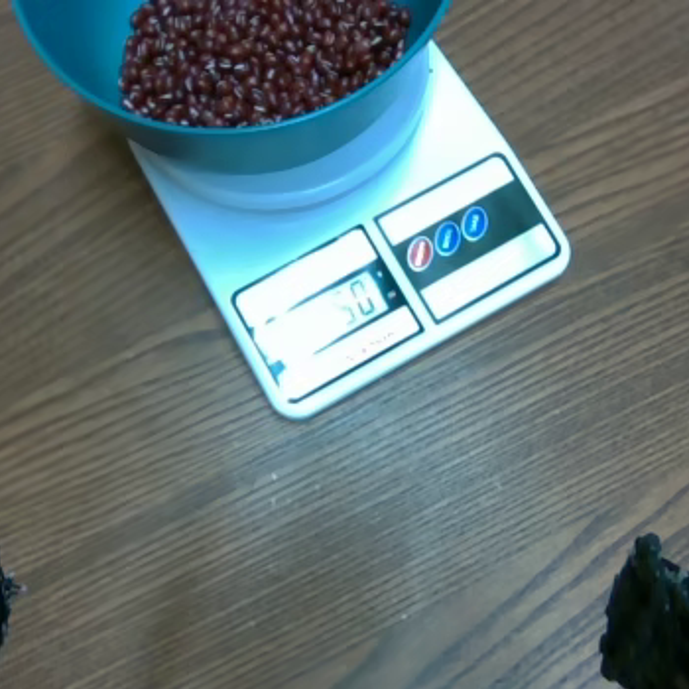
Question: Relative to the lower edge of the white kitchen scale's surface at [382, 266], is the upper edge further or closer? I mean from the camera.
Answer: further

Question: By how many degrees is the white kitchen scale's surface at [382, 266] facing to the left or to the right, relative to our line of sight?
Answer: 7° right

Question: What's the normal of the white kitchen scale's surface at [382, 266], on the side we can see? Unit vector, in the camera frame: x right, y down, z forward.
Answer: x=0.05, y=-0.17, z=-0.98

